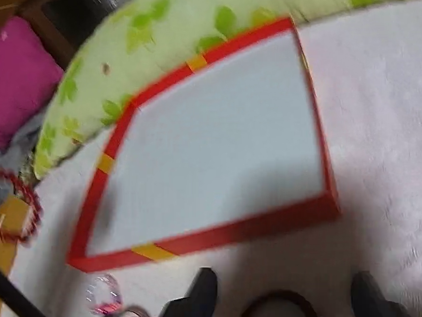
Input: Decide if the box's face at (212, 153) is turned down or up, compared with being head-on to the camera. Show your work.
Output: Normal (right, down, forward): x=-0.55, y=-0.58, z=-0.59
Result: Up
